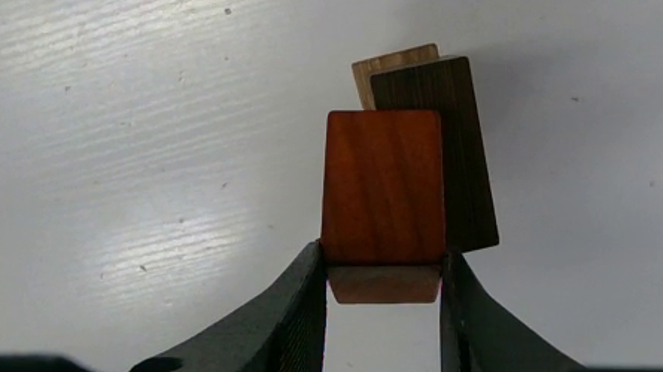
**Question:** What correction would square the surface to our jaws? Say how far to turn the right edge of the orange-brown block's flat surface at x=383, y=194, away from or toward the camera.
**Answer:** turn it 3 degrees toward the camera

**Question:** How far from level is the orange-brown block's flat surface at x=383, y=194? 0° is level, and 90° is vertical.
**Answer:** 35 degrees

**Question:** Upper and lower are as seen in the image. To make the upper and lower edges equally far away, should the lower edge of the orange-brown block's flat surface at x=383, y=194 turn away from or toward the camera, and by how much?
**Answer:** turn it 20 degrees away from the camera

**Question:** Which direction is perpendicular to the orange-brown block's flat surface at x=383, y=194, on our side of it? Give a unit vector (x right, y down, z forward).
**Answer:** [-0.08, -0.36, -0.93]

